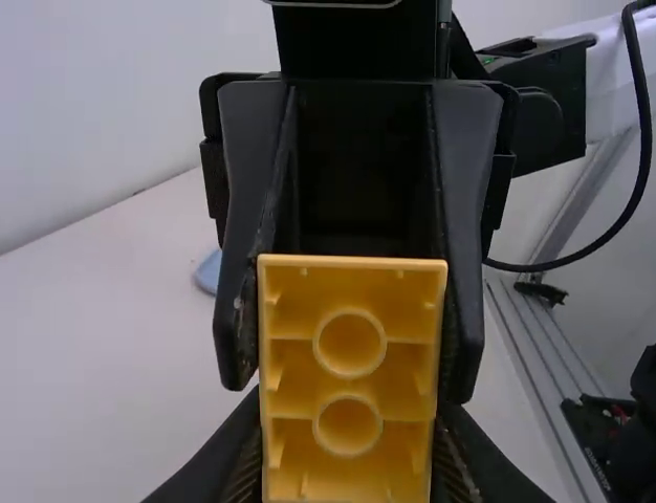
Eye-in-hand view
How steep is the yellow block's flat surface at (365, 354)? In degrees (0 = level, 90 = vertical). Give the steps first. Normal (right, down, forward): [-0.07, 0.15, -0.99]
Up: [0.33, -0.85, -0.41]
Result: 75 deg.
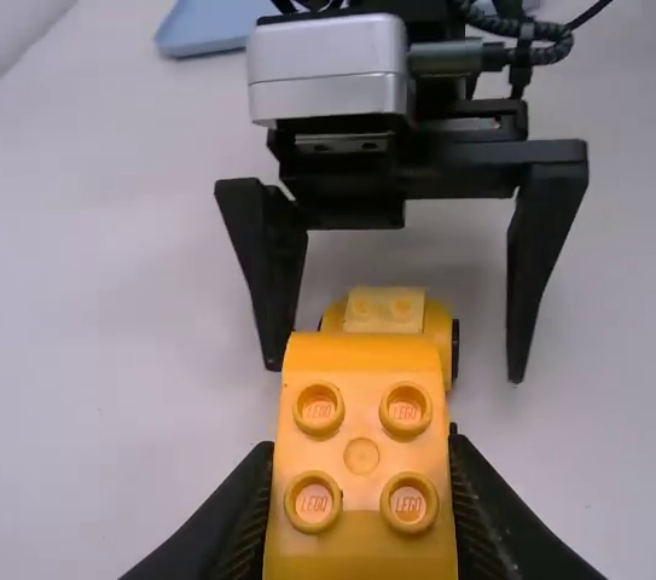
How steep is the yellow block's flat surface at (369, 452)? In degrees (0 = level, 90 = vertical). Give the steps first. Normal (right, down, forward): [-0.10, -0.52, -0.85]
Up: [-0.18, -0.62, -0.76]
Result: 9 deg.
